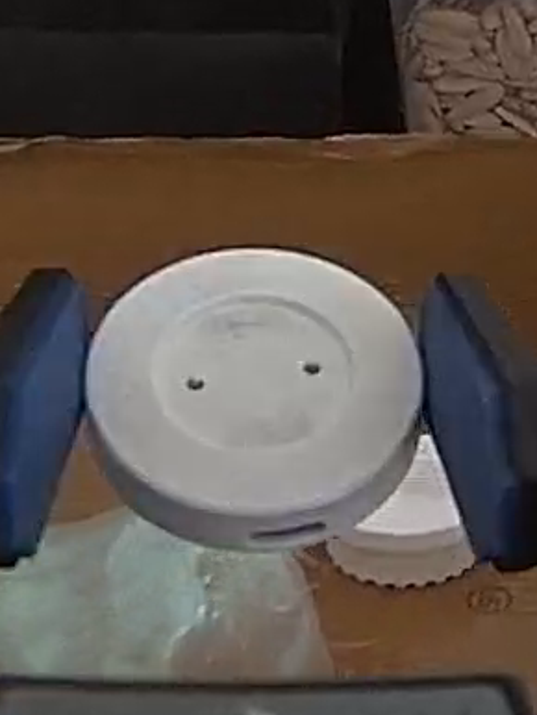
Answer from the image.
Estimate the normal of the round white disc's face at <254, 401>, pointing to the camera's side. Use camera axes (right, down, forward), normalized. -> x=0.00, y=-0.44, z=-0.90
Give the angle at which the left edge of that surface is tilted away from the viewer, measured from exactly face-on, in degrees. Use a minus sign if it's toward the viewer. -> 1
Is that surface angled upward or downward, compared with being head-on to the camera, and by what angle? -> upward by 24°
